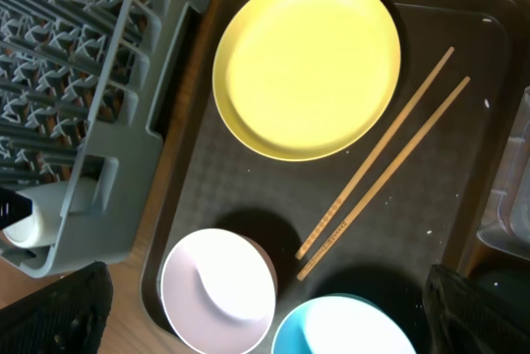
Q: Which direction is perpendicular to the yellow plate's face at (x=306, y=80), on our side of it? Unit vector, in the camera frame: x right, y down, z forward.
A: (-0.33, -0.04, -0.94)
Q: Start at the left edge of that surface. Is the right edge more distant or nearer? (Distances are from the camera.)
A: nearer
